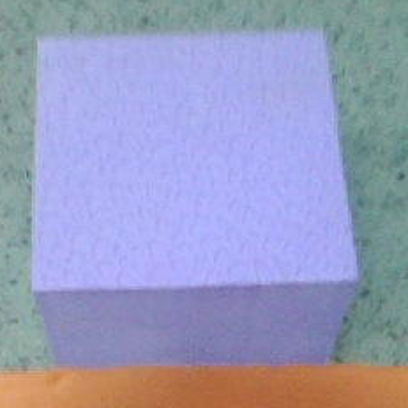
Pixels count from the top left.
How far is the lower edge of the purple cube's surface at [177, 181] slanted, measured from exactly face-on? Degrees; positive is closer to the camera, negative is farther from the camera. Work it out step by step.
Normal (right, down, forward): (0.00, -0.58, -0.82)
Result: 37
